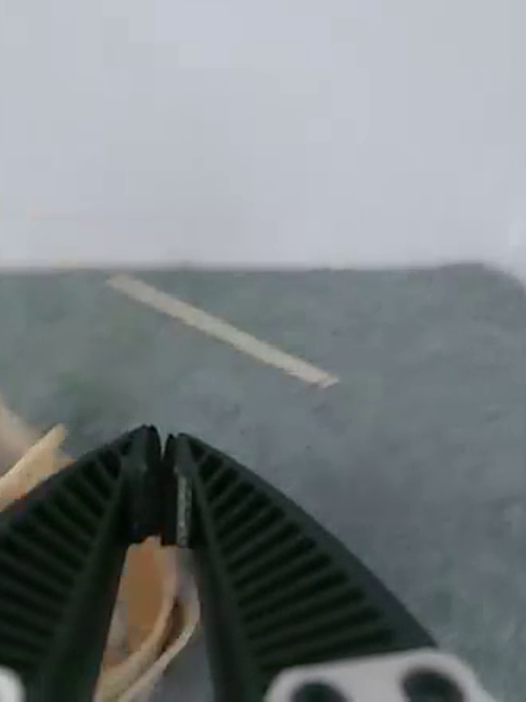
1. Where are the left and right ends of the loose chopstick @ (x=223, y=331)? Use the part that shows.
(x=111, y=275) and (x=335, y=386)
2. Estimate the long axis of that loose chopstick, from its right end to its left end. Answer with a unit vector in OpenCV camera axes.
[-0.89, -0.44, 0.14]
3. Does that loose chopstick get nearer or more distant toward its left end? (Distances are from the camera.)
More distant.
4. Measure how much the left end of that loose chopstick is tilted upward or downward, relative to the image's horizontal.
Upward by 26°.
